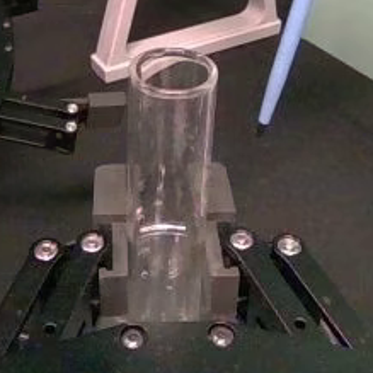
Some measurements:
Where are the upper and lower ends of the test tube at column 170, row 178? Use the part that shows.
column 175, row 48 and column 165, row 323
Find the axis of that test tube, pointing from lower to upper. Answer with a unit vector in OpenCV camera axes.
x=0.05, y=-0.87, z=-0.49
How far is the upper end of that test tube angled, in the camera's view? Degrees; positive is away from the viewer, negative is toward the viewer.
-30
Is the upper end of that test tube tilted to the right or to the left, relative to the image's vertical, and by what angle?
right by 2 degrees
